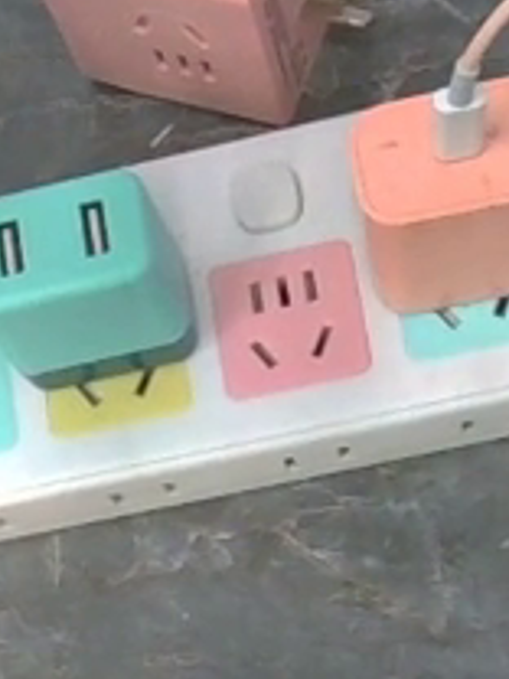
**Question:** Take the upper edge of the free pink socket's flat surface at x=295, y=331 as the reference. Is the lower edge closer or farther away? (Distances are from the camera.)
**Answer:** Closer

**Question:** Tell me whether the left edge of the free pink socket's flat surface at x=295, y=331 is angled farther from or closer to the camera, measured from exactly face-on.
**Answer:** Farther

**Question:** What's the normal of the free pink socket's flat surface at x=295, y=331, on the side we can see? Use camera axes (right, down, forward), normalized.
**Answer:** [-0.18, -0.39, -0.90]

